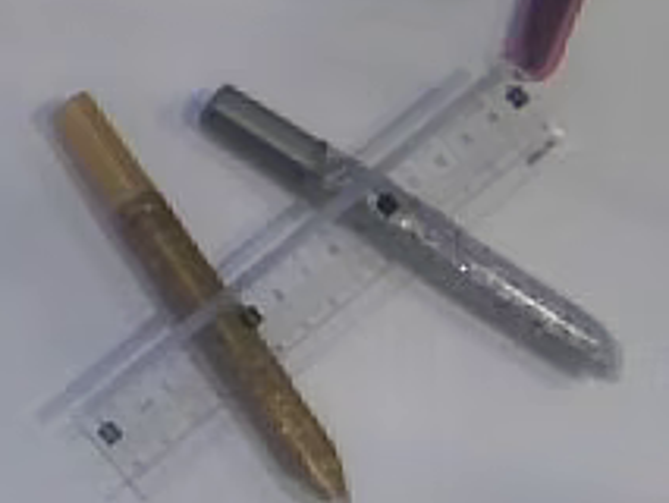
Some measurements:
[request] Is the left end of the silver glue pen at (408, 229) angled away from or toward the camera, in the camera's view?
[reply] toward
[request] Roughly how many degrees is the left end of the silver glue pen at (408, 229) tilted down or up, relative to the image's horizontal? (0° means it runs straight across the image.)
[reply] 34° up
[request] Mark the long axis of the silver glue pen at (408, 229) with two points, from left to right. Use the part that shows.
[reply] (212, 97) and (617, 371)
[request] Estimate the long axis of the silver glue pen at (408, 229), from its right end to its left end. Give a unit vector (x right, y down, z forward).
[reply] x=-0.79, y=-0.59, z=-0.18
